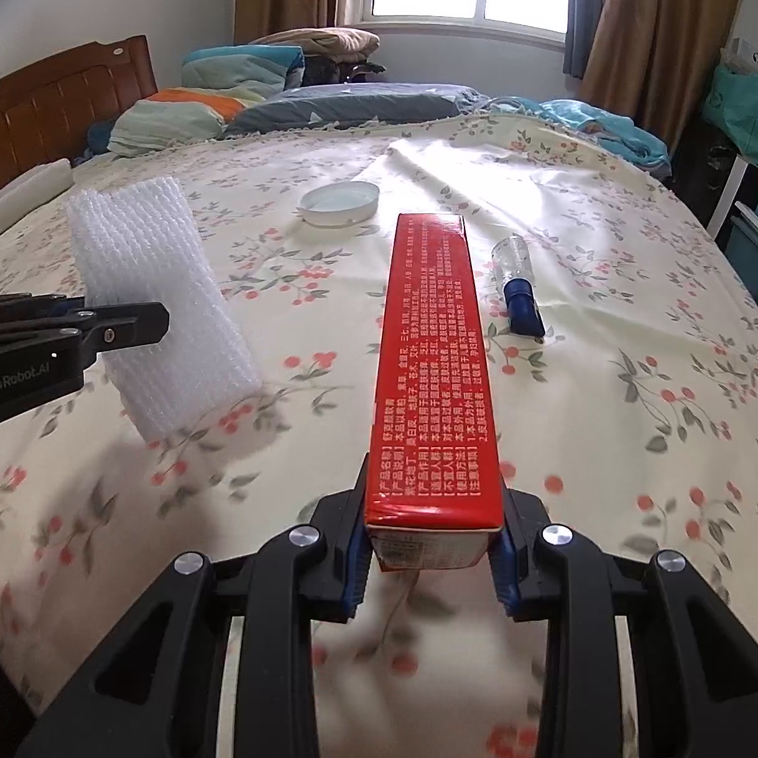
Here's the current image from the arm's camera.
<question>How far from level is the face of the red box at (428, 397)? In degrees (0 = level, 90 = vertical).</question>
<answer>5 deg</answer>
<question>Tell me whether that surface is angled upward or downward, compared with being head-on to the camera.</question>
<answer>Up</answer>
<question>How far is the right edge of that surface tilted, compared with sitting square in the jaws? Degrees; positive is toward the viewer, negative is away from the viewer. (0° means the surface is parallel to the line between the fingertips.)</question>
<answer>1</answer>
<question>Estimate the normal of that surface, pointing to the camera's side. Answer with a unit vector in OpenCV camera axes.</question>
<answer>x=-0.09, y=-0.64, z=-0.77</answer>
